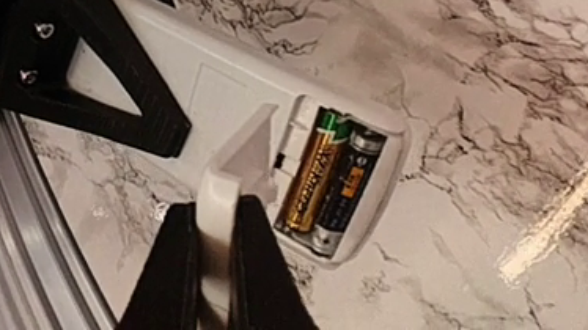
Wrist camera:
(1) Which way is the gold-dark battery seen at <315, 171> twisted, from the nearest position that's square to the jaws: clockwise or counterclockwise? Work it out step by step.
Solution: Ends: upper <338, 112>; lower <290, 230>
Axis, lower to upper (right, down, forward): (0.32, -0.85, -0.42)
Fingers: (-0.14, -0.76, 0.64)
Result: CW
